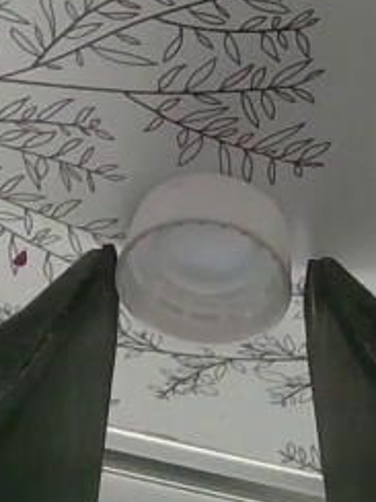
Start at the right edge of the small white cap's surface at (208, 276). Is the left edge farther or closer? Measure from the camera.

Farther

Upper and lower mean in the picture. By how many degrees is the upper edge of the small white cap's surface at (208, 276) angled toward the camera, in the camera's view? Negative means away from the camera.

23

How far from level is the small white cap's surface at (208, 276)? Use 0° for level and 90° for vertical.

21 deg

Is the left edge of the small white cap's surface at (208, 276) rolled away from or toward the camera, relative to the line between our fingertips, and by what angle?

Away from the camera by 7 deg

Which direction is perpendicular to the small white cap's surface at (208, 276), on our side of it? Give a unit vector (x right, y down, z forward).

x=-0.16, y=0.36, z=-0.92

